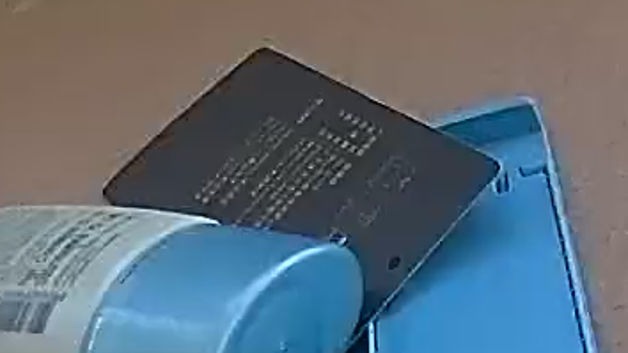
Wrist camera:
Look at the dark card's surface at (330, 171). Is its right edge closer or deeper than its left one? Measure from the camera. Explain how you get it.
Normal (right, down, forward): (-0.58, -0.57, -0.59)
Result: Closer.

